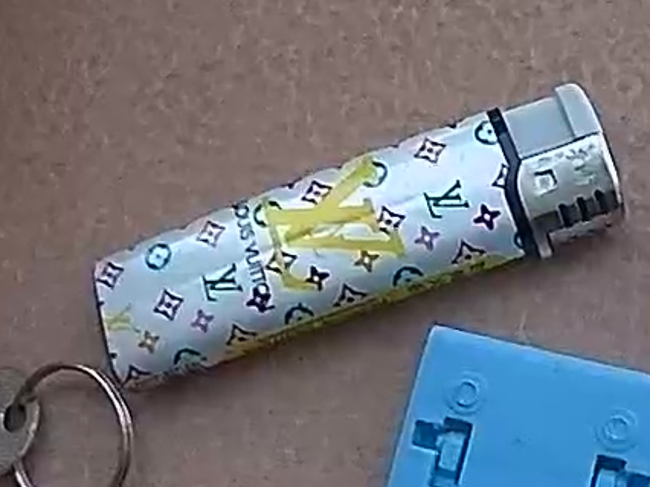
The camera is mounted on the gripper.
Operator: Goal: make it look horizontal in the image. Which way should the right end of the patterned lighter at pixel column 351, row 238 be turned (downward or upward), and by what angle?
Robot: turn it 20° down
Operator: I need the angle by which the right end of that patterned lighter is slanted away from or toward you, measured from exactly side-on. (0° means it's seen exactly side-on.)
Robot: 7° toward
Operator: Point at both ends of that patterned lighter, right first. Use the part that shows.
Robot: column 608, row 146 and column 97, row 335
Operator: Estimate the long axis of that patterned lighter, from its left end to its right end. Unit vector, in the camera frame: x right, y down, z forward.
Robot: (0.93, -0.34, -0.14)
